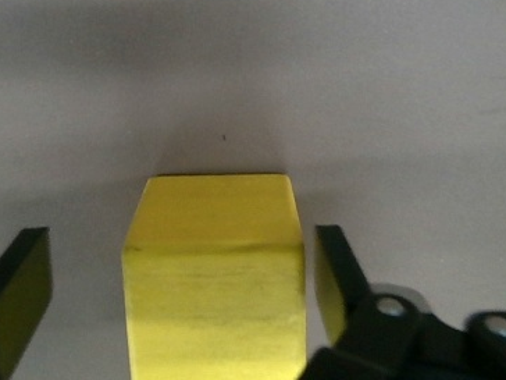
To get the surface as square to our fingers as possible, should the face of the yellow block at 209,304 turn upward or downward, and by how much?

turn it 1° up

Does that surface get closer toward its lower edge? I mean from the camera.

no

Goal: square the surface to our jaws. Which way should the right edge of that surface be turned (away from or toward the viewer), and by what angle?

turn it 4° away from the viewer

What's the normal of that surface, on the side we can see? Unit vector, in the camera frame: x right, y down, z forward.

(0.01, 0.39, -0.92)

